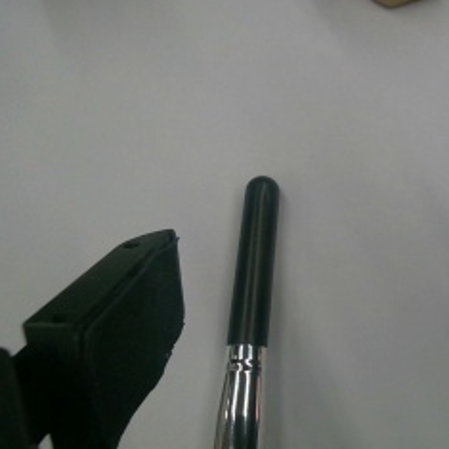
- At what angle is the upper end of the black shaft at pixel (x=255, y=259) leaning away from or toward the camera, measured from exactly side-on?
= away by 19°
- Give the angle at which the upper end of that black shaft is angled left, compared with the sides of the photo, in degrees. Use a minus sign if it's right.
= -5
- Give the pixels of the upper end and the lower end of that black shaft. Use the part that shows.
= (x=263, y=176) and (x=247, y=345)
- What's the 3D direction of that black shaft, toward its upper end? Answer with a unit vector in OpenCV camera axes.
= (0.12, -0.91, 0.39)
